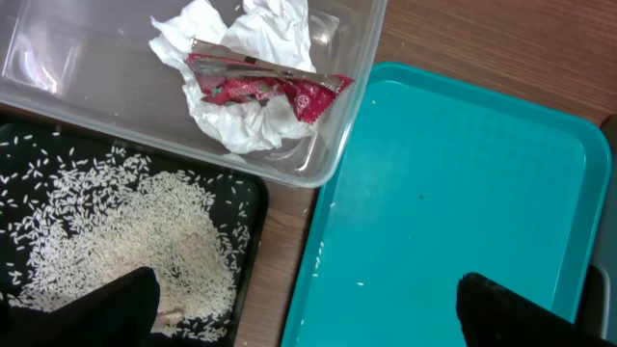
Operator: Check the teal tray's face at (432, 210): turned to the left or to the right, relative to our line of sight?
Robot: To the right
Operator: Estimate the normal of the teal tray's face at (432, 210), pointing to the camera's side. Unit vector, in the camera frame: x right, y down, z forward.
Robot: x=0.10, y=0.00, z=-1.00
